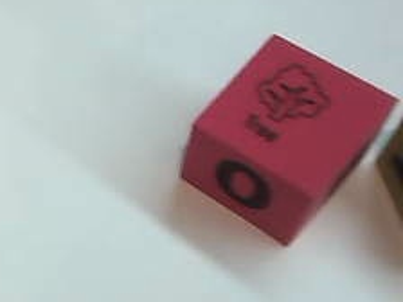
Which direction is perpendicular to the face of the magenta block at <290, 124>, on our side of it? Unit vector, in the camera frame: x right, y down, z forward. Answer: x=0.09, y=-0.44, z=-0.89
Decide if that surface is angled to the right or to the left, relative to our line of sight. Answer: right
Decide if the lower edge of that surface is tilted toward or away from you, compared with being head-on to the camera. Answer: toward
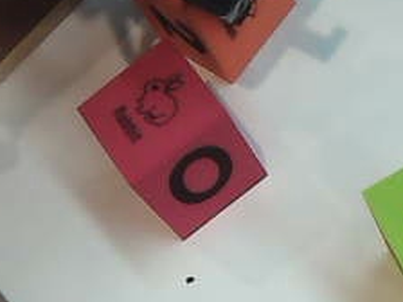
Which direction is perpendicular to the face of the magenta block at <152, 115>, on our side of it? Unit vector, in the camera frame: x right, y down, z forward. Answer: x=-0.38, y=-0.50, z=-0.78
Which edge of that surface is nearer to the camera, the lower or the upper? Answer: lower
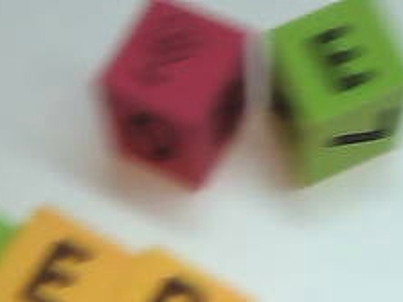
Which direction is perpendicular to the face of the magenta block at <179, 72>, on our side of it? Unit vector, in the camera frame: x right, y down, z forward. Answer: x=-0.09, y=-0.54, z=-0.84
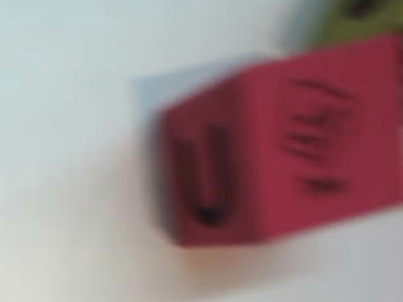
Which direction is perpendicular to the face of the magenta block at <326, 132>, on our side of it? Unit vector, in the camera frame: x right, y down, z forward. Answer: x=0.47, y=-0.11, z=-0.87
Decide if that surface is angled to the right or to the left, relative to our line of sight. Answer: right
